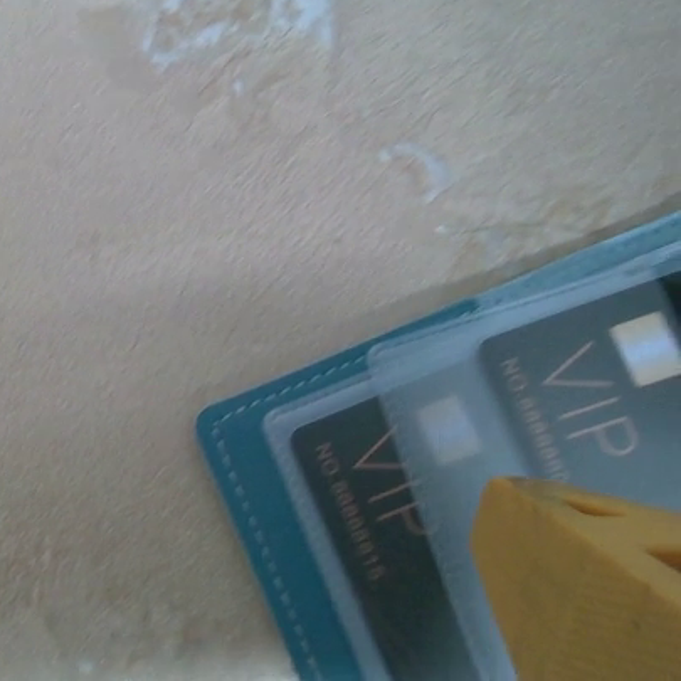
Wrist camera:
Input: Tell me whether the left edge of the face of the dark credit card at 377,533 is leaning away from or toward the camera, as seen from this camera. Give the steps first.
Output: Normal (right, down, forward): x=0.18, y=0.00, z=-0.98
Result: Toward the camera.
